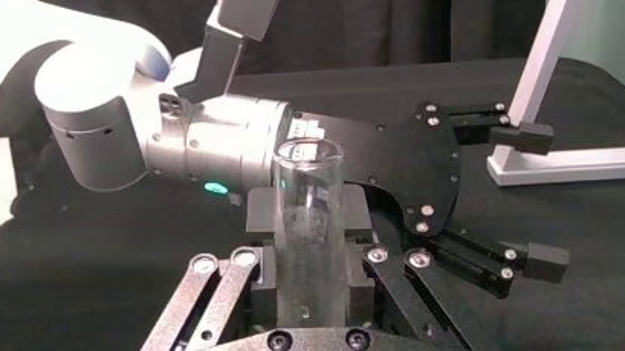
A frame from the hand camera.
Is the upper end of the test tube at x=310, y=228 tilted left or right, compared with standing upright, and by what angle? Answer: right by 2°
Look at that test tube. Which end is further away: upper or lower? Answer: lower
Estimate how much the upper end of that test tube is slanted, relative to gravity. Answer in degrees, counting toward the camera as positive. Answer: -29
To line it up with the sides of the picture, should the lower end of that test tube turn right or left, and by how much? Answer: turn it left by 1°
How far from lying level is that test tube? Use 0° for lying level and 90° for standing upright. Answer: 61°
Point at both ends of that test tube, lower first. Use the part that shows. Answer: x=312, y=327 and x=308, y=138
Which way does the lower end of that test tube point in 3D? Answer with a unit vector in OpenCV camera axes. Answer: x=0.01, y=1.00, z=0.09
